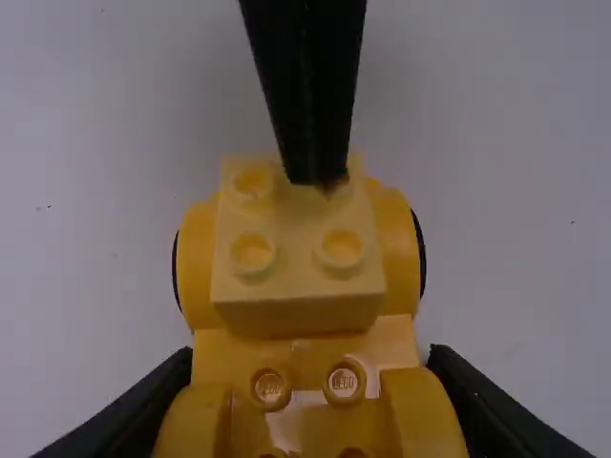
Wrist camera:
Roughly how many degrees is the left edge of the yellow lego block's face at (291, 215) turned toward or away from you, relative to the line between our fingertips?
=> away from me by 1 deg
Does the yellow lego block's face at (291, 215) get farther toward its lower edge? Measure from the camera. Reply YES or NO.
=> NO
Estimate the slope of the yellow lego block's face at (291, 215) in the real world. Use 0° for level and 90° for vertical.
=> 5 deg
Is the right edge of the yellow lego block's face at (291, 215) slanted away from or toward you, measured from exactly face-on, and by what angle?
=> toward me by 4 deg
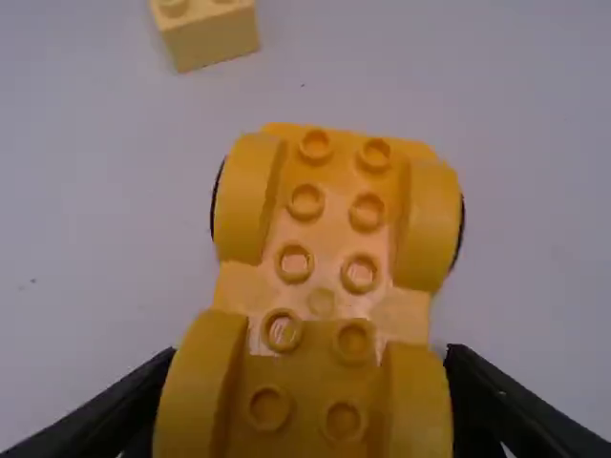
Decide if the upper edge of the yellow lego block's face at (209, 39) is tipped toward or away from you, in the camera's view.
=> toward me
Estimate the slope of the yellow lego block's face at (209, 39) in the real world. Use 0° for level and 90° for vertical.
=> 86 deg
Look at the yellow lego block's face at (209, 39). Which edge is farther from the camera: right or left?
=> the right edge
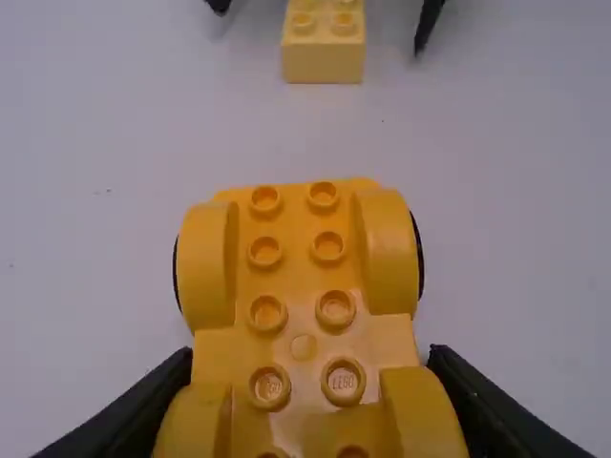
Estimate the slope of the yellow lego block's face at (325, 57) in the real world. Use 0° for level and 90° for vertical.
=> 87 deg
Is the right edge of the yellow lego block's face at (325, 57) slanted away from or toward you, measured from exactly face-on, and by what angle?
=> toward me by 4 deg
